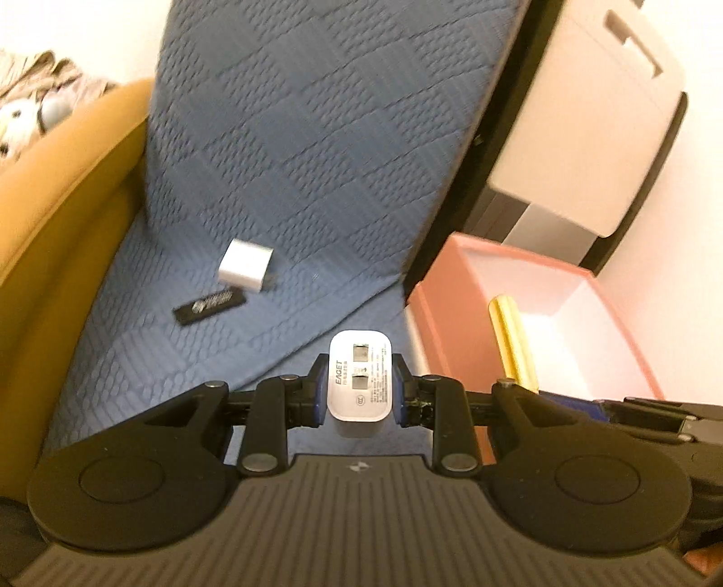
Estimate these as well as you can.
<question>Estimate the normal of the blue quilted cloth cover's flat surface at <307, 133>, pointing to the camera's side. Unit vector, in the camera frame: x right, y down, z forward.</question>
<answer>[0.11, 0.63, -0.77]</answer>
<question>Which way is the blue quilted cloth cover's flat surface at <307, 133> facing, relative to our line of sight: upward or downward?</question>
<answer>down</answer>
